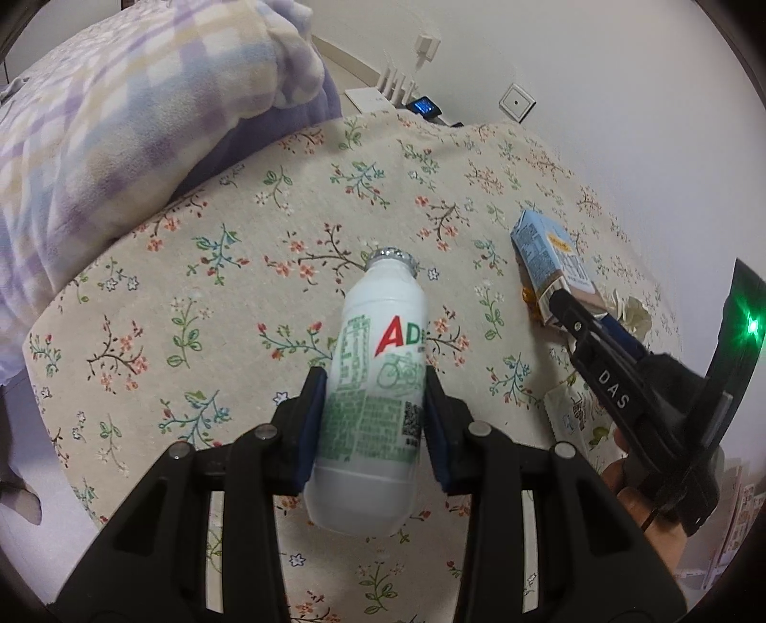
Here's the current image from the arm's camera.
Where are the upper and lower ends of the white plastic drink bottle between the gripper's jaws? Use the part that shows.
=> (391, 247) and (358, 535)
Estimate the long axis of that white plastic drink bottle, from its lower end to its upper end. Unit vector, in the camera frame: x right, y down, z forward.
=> x=0.09, y=-0.86, z=0.50
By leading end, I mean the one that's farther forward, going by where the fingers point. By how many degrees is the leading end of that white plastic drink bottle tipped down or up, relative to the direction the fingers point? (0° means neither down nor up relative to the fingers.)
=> up by 43 degrees
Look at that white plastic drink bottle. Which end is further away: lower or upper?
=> upper
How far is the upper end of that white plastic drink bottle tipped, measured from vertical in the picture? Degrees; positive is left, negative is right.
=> -7
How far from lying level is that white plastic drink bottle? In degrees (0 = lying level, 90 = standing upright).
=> 6 degrees
